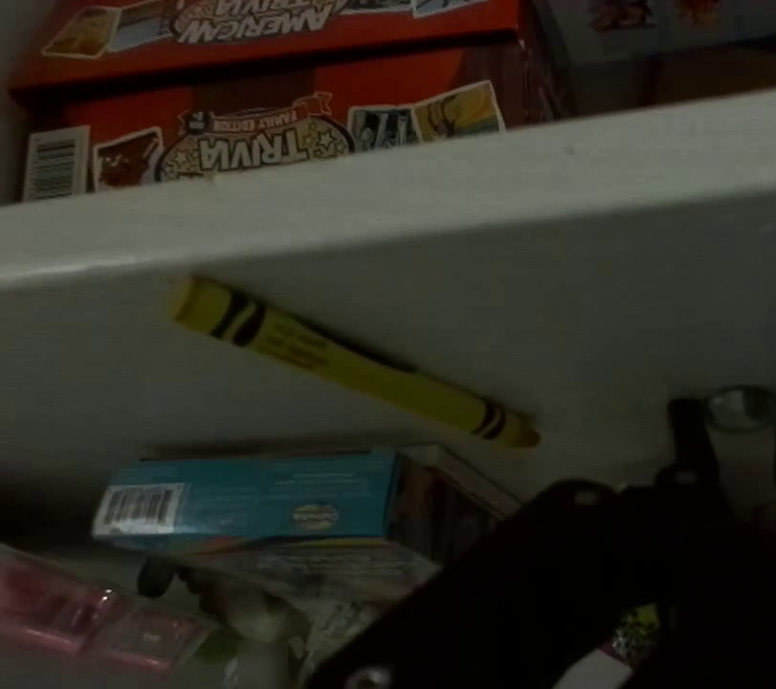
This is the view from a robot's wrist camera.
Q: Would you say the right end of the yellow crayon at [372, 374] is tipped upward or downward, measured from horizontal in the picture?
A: down
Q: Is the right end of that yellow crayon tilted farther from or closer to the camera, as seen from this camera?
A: farther
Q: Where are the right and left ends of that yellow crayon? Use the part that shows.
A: [538, 442] and [179, 295]
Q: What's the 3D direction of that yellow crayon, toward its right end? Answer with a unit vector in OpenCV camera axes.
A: [0.80, 0.38, 0.46]
